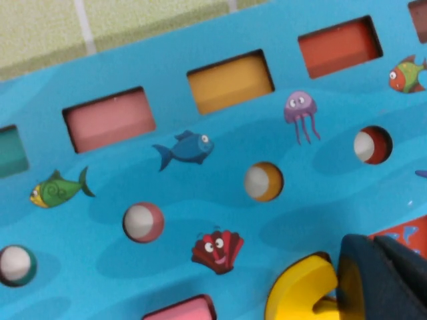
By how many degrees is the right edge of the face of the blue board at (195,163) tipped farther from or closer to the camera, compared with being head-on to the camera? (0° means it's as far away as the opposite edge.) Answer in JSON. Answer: {"direction": "farther", "degrees": 2}
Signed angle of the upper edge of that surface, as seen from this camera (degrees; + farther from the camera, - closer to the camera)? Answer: 3
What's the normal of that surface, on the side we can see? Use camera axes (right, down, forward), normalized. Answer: [0.08, -0.06, -0.99]
